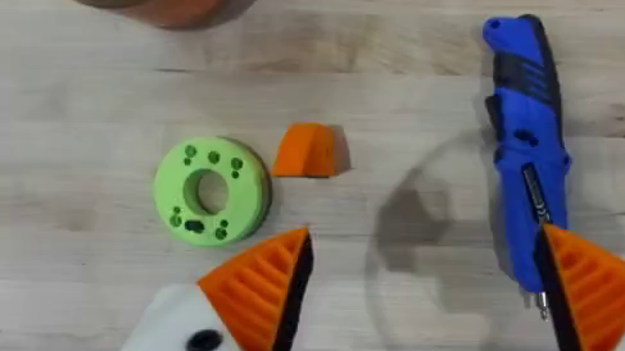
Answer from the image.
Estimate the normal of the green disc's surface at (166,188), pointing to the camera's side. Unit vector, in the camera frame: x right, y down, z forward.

[-0.28, -0.01, -0.96]

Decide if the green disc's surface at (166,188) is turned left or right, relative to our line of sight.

Left

